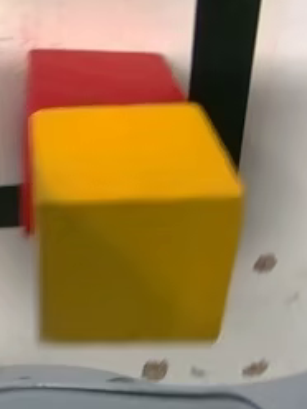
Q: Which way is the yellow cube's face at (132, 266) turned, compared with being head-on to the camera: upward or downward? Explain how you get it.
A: Normal (right, down, forward): x=0.20, y=0.53, z=-0.83
Result: downward
